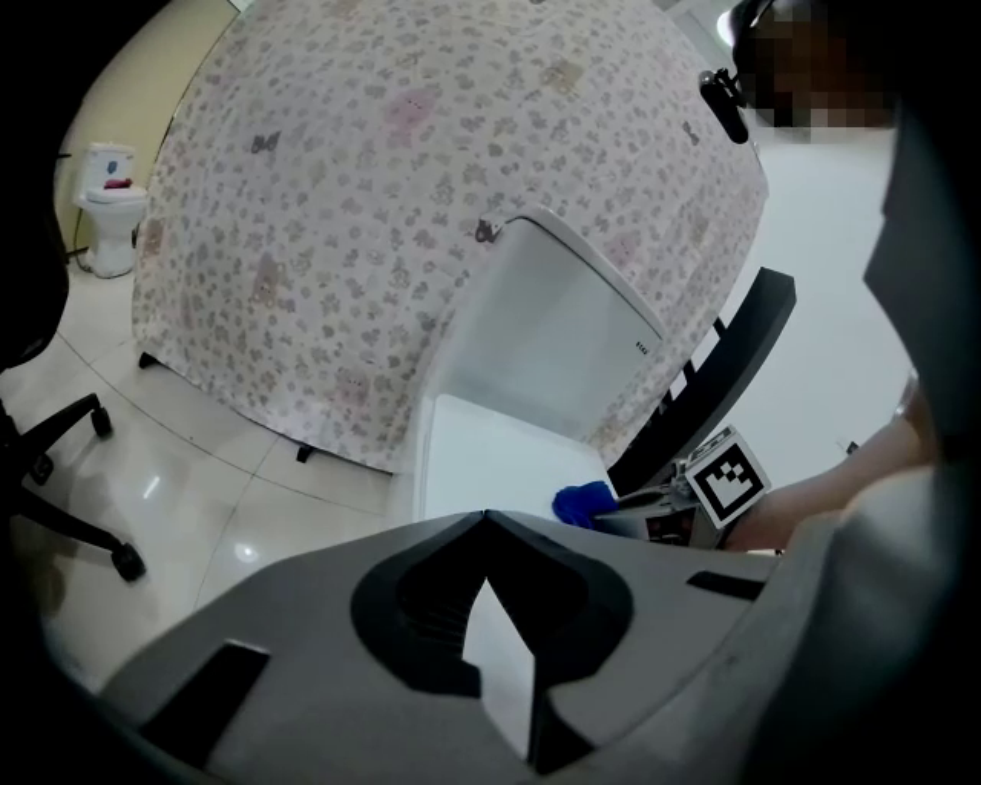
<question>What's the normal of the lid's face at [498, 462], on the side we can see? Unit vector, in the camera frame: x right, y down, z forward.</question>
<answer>x=0.53, y=-0.67, z=-0.52</answer>
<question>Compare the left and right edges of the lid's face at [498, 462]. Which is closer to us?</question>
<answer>The left edge.</answer>
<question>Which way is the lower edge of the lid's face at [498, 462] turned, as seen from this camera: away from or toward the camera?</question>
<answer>Toward the camera.</answer>
